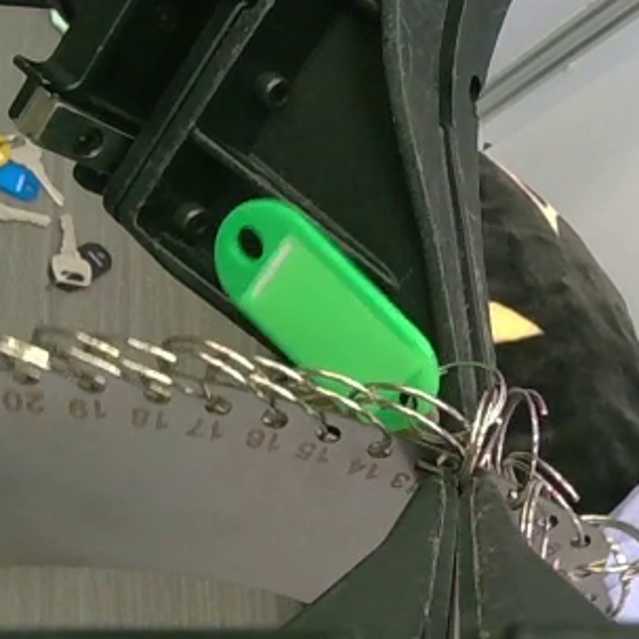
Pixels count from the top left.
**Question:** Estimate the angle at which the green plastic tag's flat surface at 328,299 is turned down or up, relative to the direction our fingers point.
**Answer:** 43° up

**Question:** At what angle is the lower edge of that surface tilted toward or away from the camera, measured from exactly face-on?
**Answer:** 1° away

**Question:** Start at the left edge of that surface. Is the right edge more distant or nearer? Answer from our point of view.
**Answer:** nearer

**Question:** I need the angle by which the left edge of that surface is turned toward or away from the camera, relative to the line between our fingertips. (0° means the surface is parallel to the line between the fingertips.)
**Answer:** 11° away

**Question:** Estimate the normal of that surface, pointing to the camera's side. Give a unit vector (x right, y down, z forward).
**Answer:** x=-0.37, y=0.04, z=-0.93

